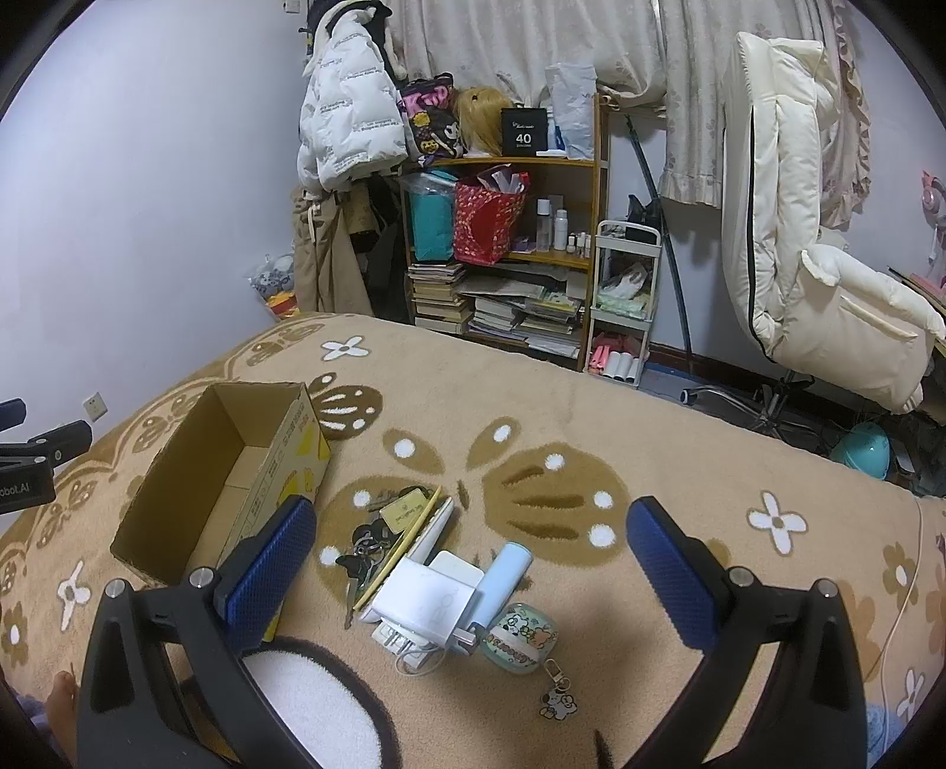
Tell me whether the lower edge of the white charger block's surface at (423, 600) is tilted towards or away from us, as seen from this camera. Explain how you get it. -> Normal (right, down, forward): [-0.03, -0.76, -0.65]
Result: towards
